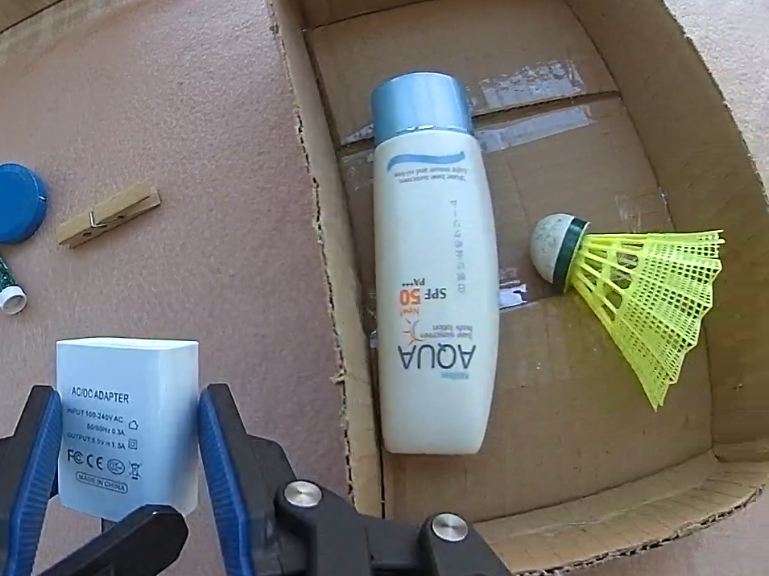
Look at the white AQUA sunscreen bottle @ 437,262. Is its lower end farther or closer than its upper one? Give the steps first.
Ends: lower 437,455; upper 405,72
Axis, upper to lower (right, down, forward): (0.04, 0.97, -0.23)
Result: closer

